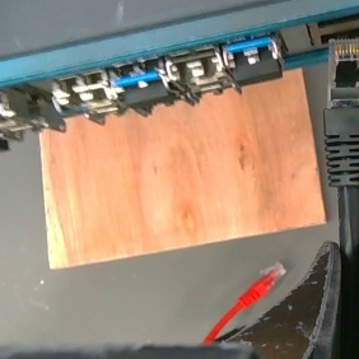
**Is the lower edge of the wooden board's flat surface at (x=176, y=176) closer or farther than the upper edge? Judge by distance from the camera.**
closer

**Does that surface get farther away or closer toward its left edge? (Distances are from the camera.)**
farther away

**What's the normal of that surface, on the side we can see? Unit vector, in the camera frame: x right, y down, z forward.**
(-0.32, -0.13, -0.94)

